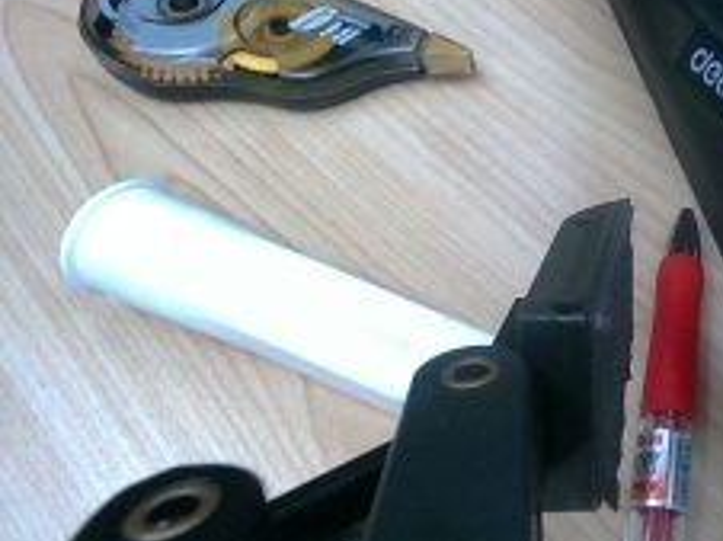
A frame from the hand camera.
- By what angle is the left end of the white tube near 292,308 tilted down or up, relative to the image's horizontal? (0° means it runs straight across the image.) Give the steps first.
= Ends: left 69,220; right 471,379
Result: 21° up
